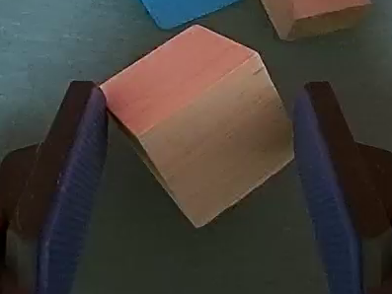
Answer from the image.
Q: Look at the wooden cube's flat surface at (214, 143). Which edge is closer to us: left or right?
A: left
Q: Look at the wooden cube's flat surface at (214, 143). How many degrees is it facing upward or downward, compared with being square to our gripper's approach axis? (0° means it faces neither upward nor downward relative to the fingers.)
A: 7° up
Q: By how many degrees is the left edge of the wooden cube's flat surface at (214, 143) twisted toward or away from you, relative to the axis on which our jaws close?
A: 24° toward
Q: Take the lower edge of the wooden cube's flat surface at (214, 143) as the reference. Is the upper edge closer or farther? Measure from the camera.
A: closer
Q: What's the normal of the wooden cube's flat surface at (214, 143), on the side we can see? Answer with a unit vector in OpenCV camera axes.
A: (0.40, 0.44, -0.80)
